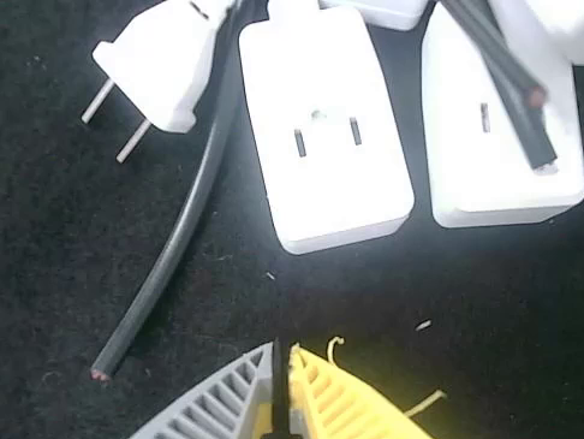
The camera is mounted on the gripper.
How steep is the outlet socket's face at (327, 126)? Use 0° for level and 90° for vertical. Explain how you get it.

Normal (right, down, forward): x=-0.07, y=-0.23, z=-0.97
Up: x=-0.03, y=-0.19, z=-0.98
Result: 3 degrees.

